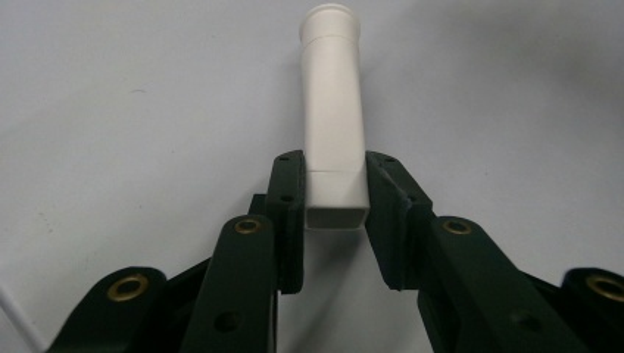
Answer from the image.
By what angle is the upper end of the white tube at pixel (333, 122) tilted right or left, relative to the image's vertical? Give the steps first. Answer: Ends: upper (327, 4); lower (339, 229)
Result: left by 3°
